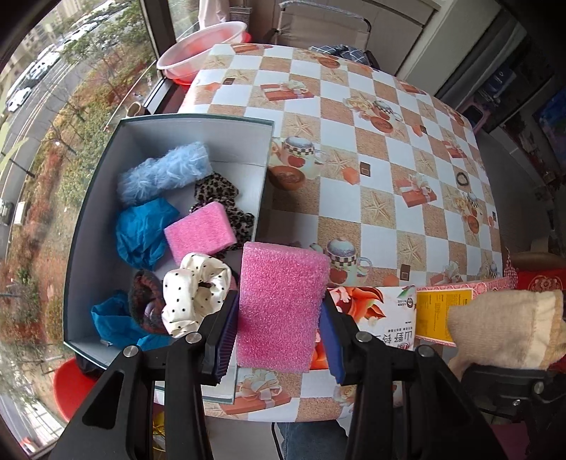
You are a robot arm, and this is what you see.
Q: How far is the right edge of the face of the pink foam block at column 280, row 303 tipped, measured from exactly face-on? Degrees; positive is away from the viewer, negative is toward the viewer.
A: 2
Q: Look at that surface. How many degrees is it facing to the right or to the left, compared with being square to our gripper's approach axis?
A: 1° right
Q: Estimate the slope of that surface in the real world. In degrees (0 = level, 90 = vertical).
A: 14°
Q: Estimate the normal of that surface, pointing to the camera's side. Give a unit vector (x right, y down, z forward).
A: x=0.05, y=-0.02, z=-1.00
